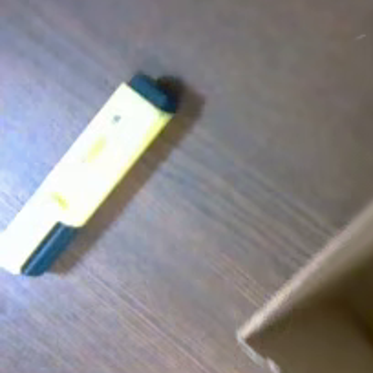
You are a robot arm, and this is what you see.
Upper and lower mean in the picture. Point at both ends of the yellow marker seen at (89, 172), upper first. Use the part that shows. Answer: (158, 83) and (10, 271)
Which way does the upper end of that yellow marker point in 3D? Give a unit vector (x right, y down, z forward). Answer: x=0.53, y=-0.80, z=-0.29
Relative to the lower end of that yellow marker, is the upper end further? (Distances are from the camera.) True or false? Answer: False
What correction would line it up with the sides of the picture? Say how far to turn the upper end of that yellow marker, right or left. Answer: Turn it left by 38°
